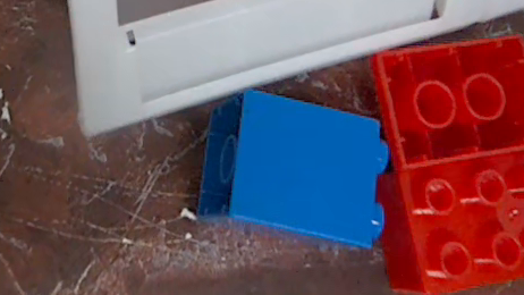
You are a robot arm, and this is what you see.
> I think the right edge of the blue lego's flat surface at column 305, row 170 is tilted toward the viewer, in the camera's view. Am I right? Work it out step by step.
Normal (right, down, forward): x=0.35, y=-0.11, z=-0.93
Result: no
